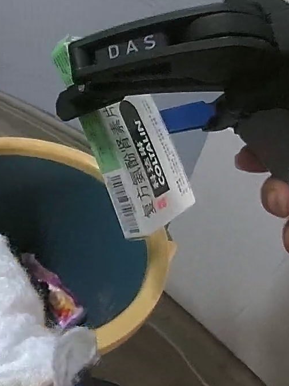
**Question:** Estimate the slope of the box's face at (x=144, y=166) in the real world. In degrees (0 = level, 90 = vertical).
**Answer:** 44 deg

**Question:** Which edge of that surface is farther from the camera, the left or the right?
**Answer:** right

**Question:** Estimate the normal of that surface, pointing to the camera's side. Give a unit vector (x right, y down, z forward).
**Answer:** x=0.77, y=-0.19, z=-0.61

